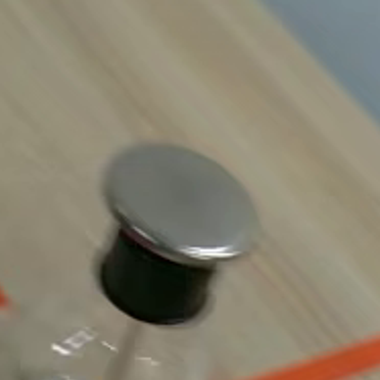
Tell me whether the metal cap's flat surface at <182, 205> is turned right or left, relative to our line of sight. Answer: Right
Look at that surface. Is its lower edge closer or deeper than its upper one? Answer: Closer
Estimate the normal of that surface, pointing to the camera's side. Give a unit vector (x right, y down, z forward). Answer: [0.30, -0.73, -0.61]
